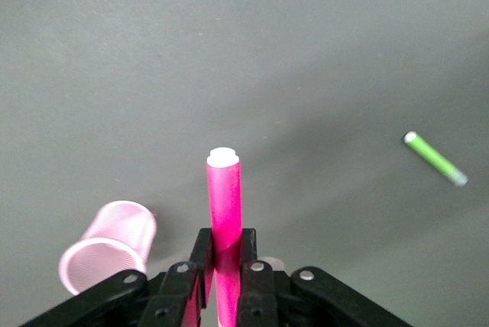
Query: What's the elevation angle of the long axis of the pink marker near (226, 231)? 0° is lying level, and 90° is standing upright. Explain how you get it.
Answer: Ends: upper (224, 148); lower (228, 326)
Axis, lower to upper (right, down, forward): [0.00, -0.92, -0.40]
Up: [0.10, 0.35, -0.93]
Result: 3°.
